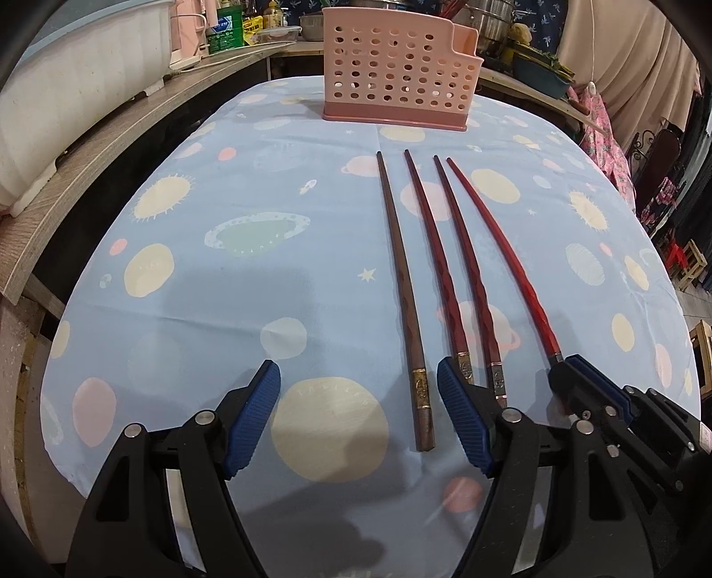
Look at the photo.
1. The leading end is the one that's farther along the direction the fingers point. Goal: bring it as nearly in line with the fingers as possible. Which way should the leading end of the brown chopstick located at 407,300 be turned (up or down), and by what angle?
Turn it down by 42°
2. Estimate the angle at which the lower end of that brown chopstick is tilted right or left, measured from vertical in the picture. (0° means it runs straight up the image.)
Right by 9°
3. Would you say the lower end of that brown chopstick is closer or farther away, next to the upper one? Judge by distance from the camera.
Closer
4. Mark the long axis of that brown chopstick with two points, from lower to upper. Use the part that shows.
426,451 and 378,151
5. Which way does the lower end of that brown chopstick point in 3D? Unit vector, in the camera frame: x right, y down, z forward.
x=0.04, y=0.84, z=-0.54
